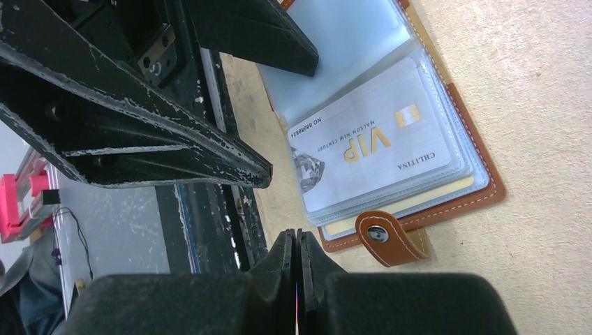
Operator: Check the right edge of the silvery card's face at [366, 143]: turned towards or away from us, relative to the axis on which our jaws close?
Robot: towards us
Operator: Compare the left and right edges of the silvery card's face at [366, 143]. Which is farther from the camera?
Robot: the left edge
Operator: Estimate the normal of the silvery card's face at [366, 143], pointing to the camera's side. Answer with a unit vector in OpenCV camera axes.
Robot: x=-0.66, y=-0.01, z=-0.75
